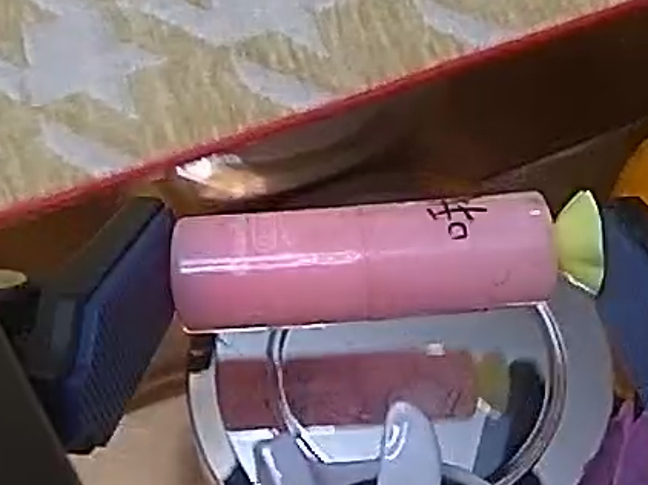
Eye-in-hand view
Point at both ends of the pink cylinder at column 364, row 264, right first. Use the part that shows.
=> column 555, row 244 and column 172, row 279
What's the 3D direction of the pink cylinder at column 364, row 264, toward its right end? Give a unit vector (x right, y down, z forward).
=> [1.00, -0.09, 0.03]
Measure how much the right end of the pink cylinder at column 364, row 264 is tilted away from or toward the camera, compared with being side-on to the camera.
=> 4 degrees away from the camera
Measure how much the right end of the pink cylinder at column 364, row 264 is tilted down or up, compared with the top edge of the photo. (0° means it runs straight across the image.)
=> 5 degrees up
